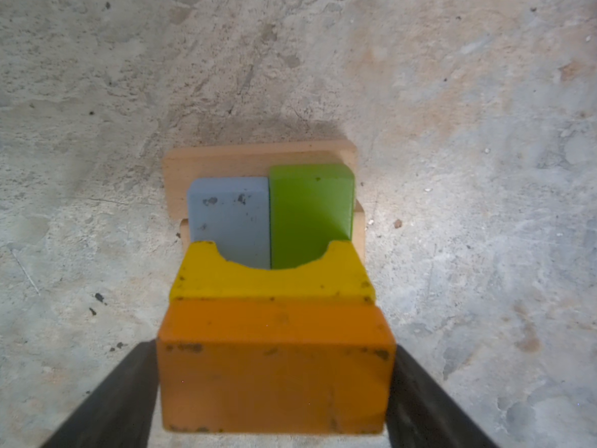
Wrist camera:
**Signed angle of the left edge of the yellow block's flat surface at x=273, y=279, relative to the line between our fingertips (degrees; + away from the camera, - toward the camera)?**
0

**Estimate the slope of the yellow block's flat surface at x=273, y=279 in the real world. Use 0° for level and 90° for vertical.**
89°.

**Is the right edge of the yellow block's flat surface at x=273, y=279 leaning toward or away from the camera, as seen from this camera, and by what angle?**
1° away.

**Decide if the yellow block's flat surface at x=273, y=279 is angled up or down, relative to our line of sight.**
Up.

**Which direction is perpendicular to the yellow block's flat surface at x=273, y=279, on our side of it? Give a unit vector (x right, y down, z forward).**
[0.03, -0.89, -0.45]

